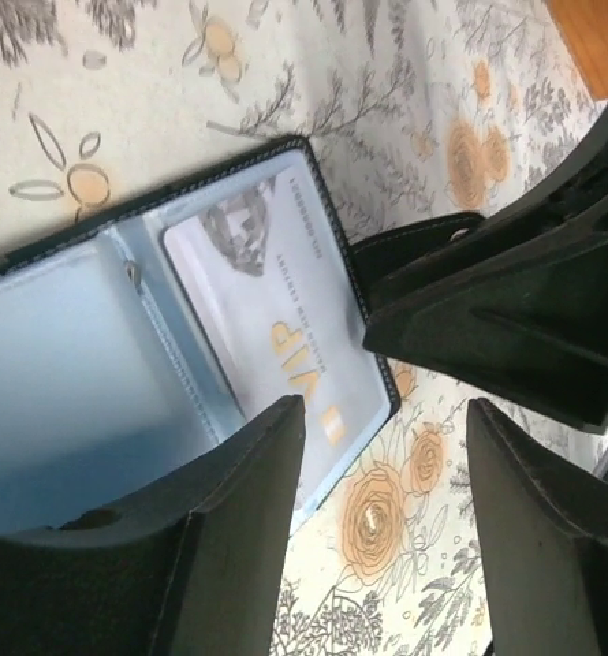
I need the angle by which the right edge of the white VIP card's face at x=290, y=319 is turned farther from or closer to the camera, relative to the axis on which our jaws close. farther by 56°
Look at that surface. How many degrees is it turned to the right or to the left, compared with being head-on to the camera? right by 46°
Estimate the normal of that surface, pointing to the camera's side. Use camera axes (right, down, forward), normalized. (0.73, -0.03, -0.68)
